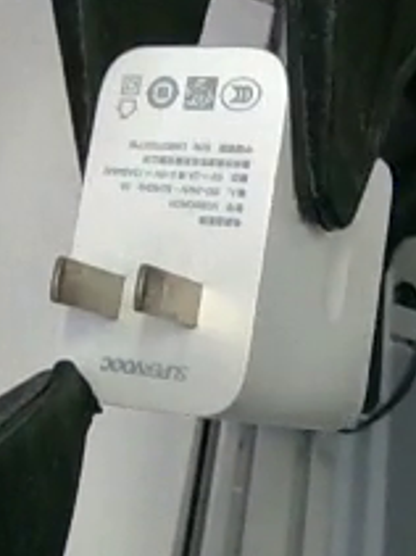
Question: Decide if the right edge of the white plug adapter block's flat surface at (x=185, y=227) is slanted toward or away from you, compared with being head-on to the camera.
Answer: toward

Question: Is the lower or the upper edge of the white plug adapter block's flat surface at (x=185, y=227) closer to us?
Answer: lower

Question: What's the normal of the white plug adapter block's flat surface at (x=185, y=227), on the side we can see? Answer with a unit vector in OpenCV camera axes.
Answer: x=-0.41, y=-0.18, z=-0.89

